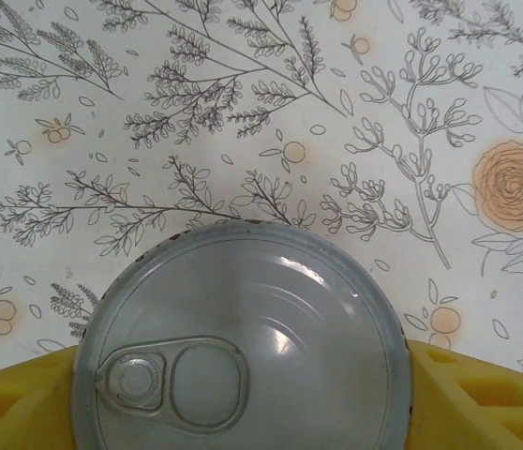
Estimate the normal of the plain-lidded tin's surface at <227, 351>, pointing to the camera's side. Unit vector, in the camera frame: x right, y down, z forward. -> [0.11, -0.08, -0.99]
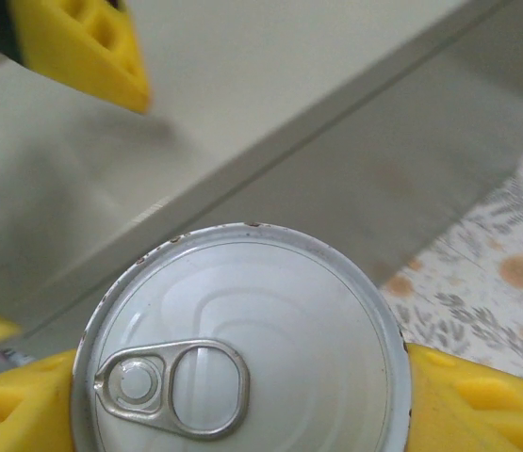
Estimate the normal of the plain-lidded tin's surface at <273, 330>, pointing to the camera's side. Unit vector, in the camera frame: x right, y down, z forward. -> [0.02, -0.18, -0.98]
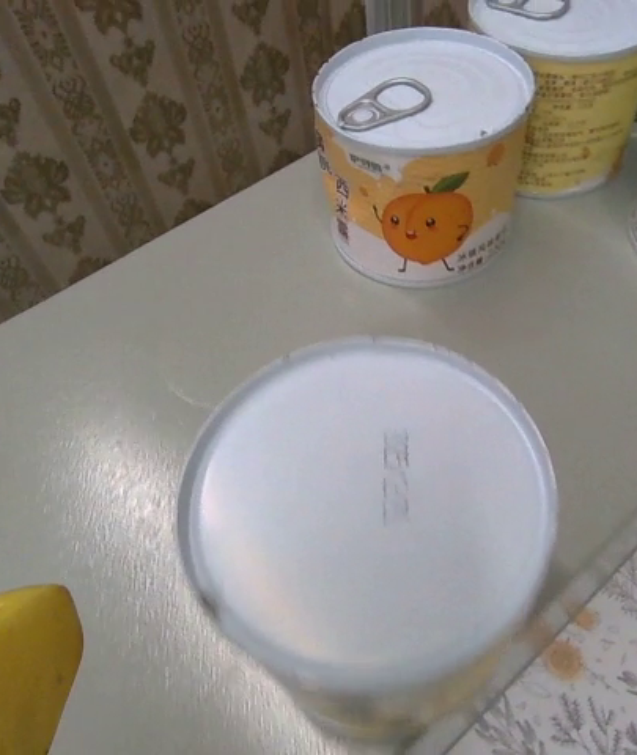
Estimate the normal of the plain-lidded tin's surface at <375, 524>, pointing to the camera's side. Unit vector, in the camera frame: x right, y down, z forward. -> [-0.14, -0.57, -0.81]
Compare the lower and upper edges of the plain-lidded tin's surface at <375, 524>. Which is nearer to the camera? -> The lower edge.
